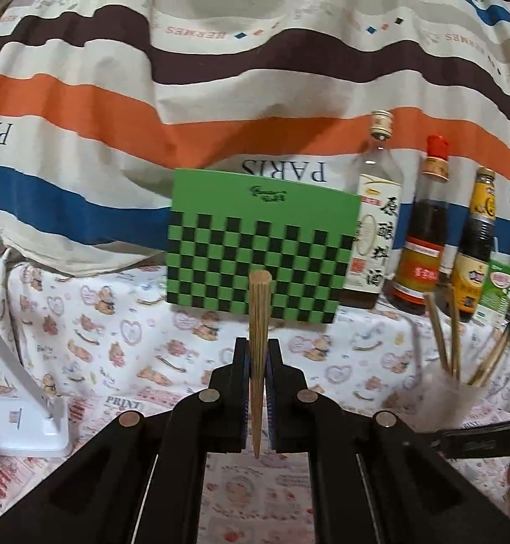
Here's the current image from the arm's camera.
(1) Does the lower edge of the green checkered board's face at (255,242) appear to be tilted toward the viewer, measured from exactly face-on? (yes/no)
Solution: No.
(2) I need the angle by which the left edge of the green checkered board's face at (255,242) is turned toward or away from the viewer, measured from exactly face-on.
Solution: 0°.
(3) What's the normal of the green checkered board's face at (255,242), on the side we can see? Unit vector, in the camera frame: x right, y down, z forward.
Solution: [0.00, 0.30, -0.95]
